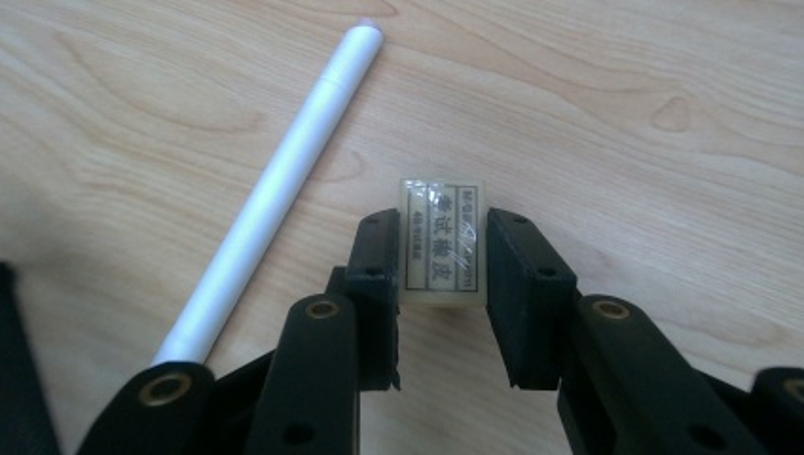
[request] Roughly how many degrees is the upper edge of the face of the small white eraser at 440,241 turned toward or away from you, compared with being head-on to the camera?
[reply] Away from me by 11°.
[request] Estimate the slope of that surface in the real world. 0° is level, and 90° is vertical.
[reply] 4°.
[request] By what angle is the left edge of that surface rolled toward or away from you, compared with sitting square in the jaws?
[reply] Away from me by 1°.
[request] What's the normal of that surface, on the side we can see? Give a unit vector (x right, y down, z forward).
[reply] [0.00, -0.22, -0.98]
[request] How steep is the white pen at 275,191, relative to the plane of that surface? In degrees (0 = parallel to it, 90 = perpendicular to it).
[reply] 1°.
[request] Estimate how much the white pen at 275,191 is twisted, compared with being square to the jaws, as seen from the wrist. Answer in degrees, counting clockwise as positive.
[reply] 29
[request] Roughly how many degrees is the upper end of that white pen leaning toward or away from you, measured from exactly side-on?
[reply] Away from me by 11°.
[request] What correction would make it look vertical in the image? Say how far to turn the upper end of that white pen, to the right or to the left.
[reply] Turn it to the left by 30°.
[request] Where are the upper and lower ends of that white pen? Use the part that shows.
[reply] 373,22 and 173,372
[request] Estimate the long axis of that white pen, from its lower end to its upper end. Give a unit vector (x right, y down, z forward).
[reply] [0.42, -0.88, 0.22]
